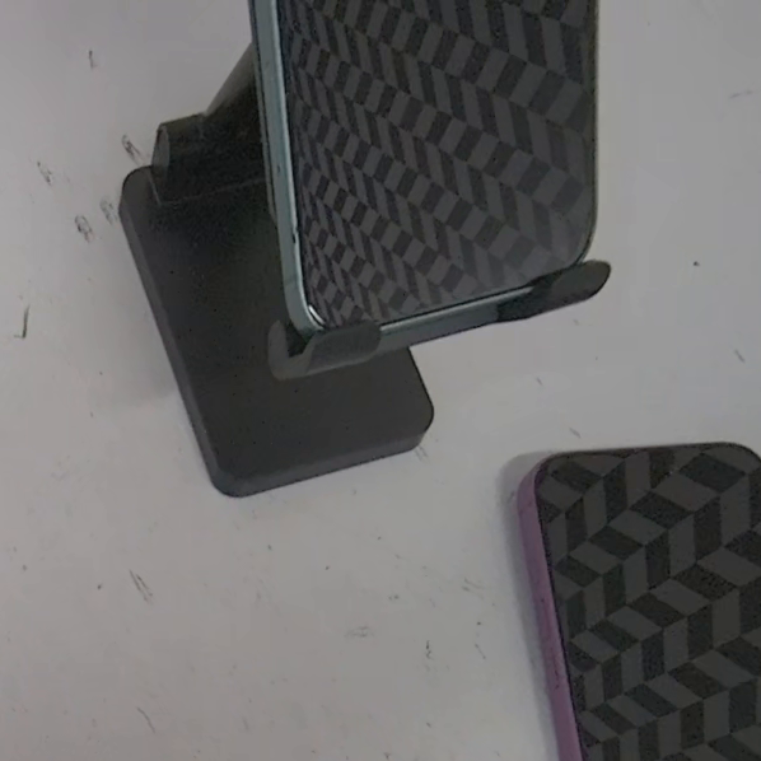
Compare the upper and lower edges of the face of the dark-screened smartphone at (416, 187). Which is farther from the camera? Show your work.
Normal (right, down, forward): (0.45, -0.08, -0.89)
Result: the upper edge
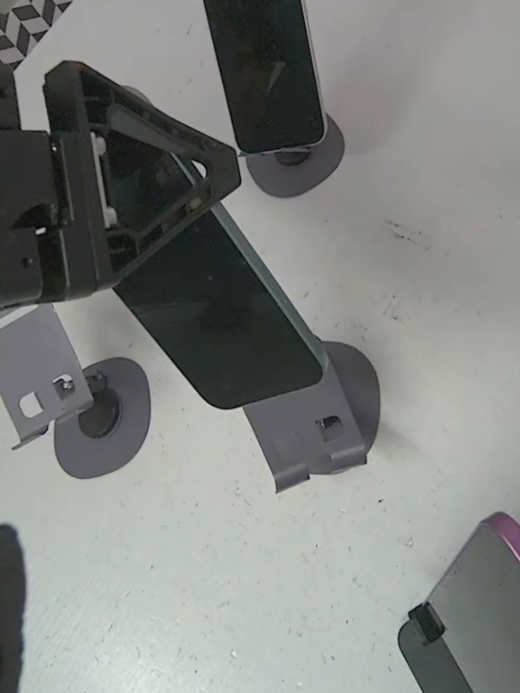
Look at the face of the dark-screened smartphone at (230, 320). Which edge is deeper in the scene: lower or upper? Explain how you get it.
Normal (right, down, forward): (-0.15, 0.70, -0.69)
Result: the lower edge
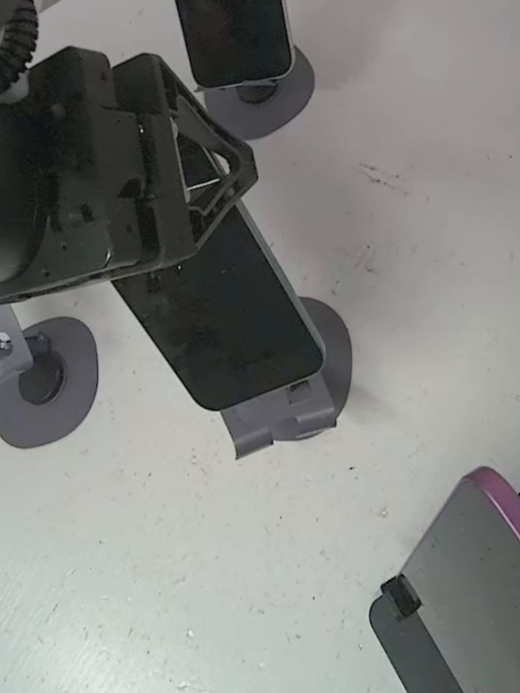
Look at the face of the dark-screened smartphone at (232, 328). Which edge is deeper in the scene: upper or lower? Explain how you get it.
Normal (right, down, forward): (0.01, 0.65, -0.76)
Result: the lower edge
